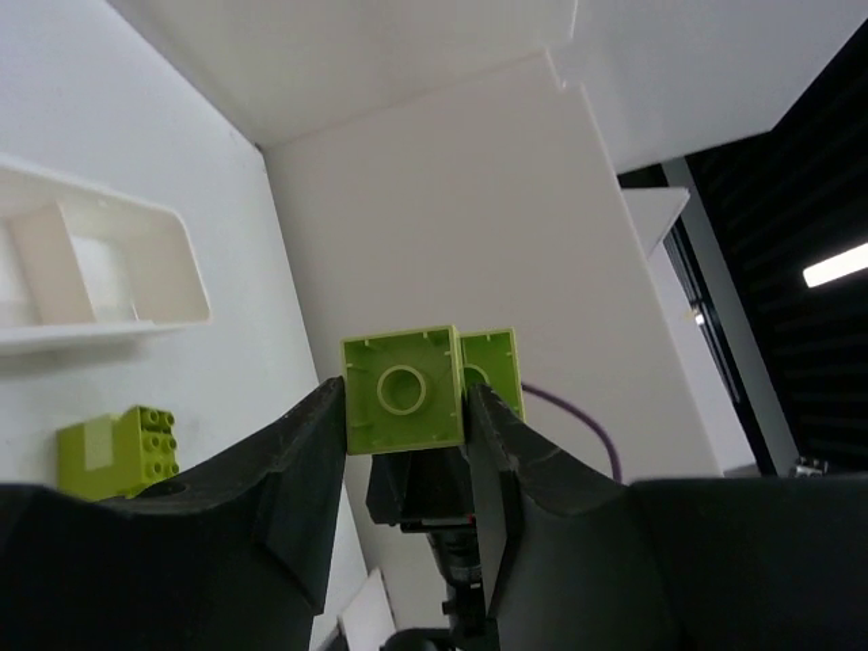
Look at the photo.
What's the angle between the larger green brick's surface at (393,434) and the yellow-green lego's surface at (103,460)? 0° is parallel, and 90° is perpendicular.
10 deg.
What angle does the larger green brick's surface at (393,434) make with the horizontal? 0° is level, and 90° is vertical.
85 deg.
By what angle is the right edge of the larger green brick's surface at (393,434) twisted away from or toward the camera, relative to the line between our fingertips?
Toward by 3 deg.
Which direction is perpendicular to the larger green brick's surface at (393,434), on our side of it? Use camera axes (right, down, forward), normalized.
[-0.06, -0.20, -0.98]
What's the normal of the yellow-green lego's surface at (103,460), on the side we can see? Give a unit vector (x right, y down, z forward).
[-0.19, -0.29, -0.94]
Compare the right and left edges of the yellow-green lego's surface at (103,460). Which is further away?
Left.
